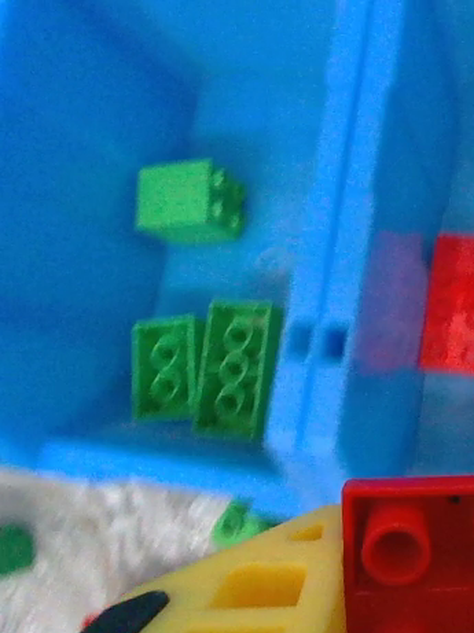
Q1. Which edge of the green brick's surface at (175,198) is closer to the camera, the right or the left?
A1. Right

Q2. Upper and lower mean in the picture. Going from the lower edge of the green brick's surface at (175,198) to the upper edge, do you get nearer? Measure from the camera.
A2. No

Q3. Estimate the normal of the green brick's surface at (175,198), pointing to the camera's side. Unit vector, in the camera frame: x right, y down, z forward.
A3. (-0.48, -0.09, -0.87)

